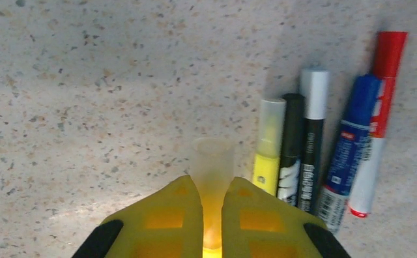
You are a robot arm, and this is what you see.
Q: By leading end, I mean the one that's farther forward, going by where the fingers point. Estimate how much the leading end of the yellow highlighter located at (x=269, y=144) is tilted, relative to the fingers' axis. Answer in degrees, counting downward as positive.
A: -75
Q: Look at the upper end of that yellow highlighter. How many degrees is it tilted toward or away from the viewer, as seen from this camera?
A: 21° toward
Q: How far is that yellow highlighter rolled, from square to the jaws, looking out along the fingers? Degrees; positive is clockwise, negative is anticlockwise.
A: 4
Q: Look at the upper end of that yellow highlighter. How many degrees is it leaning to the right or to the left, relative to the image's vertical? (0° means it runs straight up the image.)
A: 7° right
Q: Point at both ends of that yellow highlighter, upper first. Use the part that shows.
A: (x=274, y=98) and (x=263, y=193)
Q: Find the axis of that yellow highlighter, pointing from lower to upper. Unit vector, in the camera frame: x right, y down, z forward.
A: x=0.06, y=-0.95, z=-0.31
